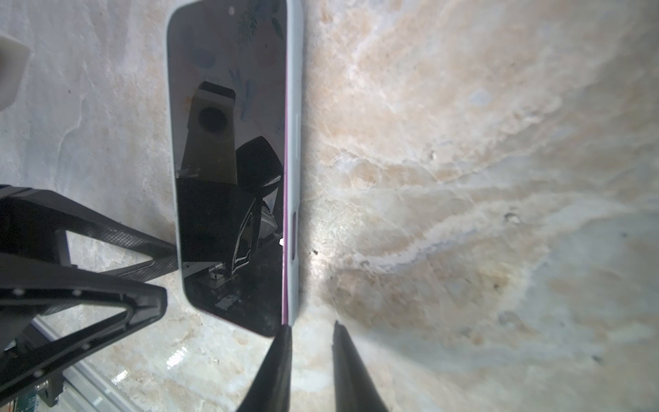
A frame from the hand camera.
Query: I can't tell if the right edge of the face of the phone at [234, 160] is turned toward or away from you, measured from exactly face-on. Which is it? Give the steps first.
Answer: Normal (right, down, forward): x=-0.26, y=0.15, z=-0.95
Result: Toward me
